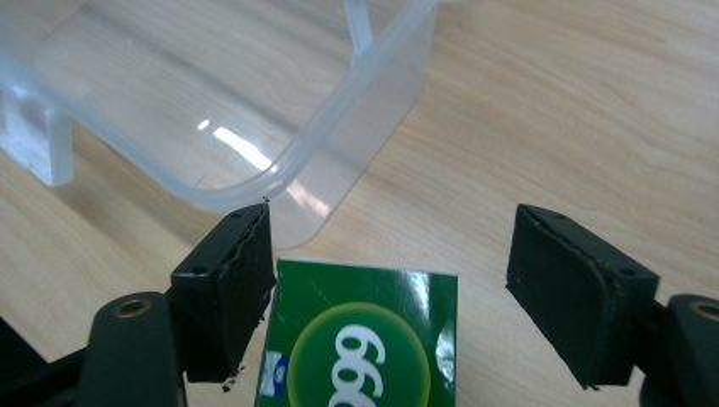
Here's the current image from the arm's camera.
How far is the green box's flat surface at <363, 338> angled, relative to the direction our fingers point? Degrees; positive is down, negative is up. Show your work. Normal (right, down, forward): x=-0.07, y=-0.34, z=-0.94
Fingers: x=-0.01, y=-0.31, z=0.95
Result: -38
